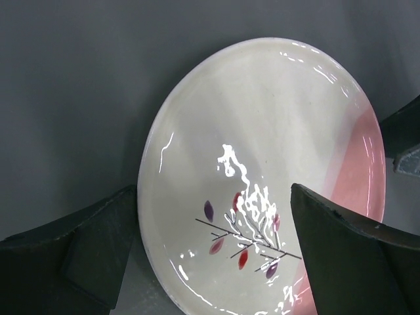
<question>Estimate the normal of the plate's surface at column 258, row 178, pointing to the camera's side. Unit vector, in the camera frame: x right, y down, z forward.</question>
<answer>(0.40, 0.02, -0.92)</answer>
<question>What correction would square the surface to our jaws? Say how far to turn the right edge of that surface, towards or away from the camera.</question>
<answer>turn it towards the camera by 26°</answer>
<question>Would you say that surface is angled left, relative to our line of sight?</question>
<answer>no</answer>
